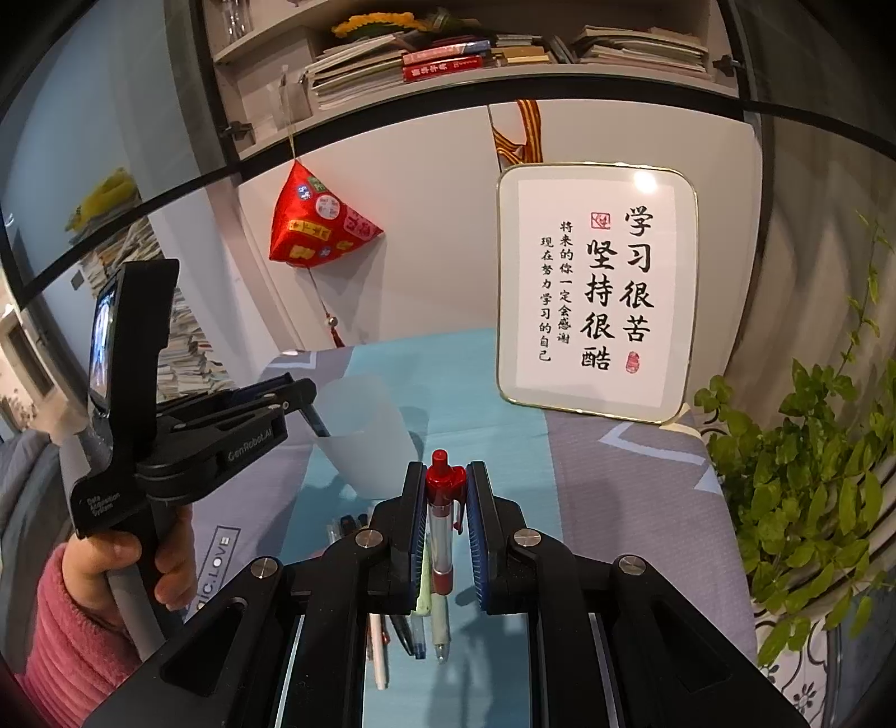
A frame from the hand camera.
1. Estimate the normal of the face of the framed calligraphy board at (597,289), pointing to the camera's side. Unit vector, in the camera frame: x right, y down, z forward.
x=-0.44, y=0.24, z=-0.86
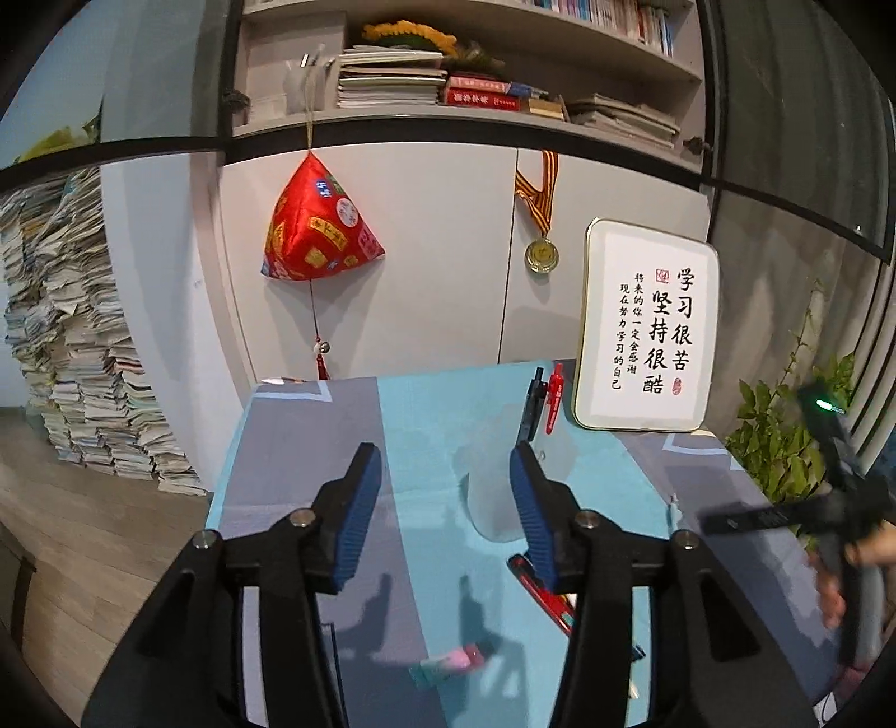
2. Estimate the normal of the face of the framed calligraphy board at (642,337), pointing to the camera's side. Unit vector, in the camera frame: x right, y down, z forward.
x=-0.10, y=0.12, z=-0.99
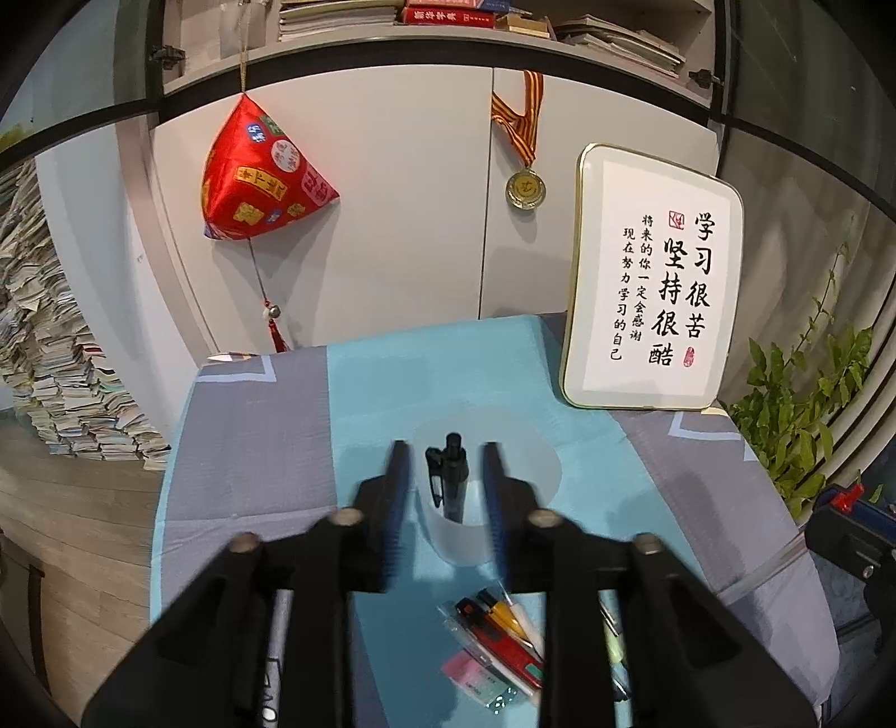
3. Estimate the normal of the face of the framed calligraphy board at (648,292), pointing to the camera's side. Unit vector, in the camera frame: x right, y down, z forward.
x=-0.07, y=0.30, z=-0.95
